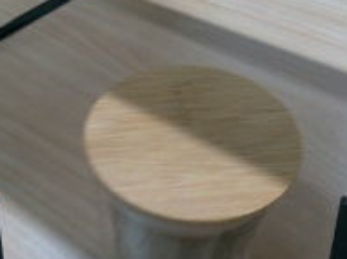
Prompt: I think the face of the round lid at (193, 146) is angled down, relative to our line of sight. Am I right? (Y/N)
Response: N

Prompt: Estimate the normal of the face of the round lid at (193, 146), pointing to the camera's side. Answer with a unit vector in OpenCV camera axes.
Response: [0.06, -0.71, -0.70]

